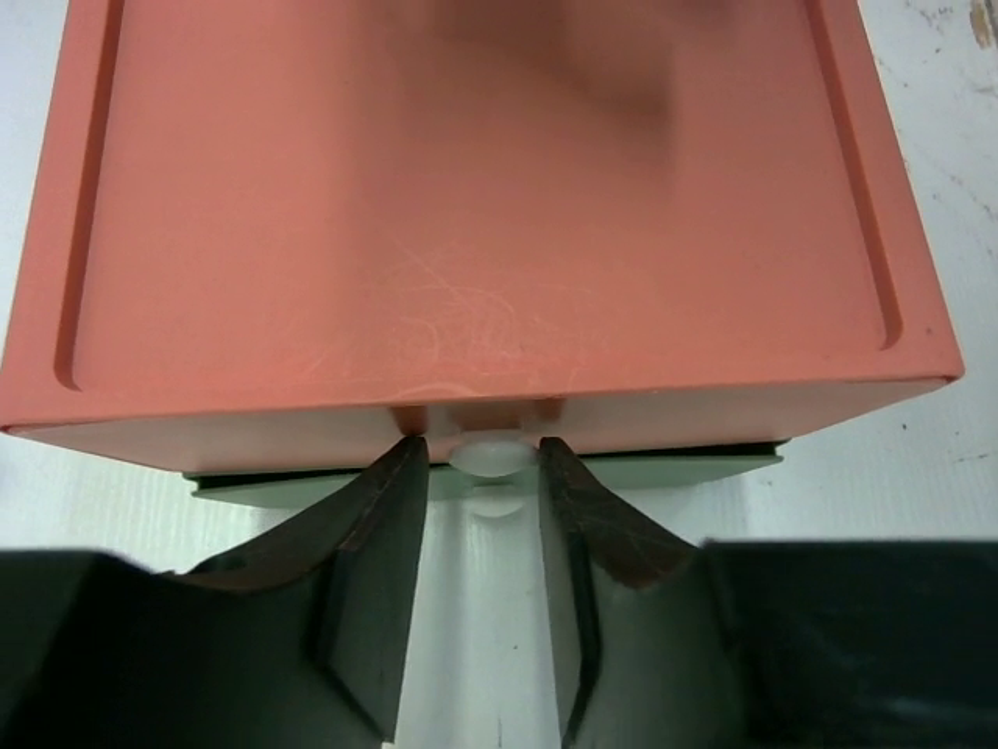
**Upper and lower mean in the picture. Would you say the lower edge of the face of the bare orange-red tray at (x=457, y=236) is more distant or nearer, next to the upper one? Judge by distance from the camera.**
Nearer

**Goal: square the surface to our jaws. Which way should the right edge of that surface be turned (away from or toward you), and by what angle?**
Turn it 3° toward me

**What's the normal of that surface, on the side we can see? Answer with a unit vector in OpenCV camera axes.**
(0.04, -0.29, -0.96)

